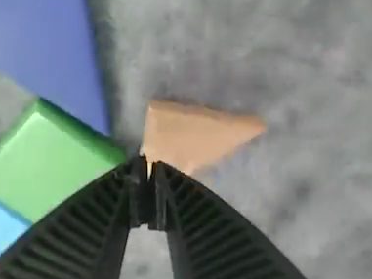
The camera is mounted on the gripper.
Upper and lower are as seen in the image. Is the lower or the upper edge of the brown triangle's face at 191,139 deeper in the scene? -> the lower edge
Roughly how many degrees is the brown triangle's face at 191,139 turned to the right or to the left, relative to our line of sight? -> to the left by 1 degree
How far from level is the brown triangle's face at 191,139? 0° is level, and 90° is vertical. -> 3 degrees
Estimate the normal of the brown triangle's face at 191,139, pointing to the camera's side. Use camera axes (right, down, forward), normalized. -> (-0.03, 0.48, -0.88)
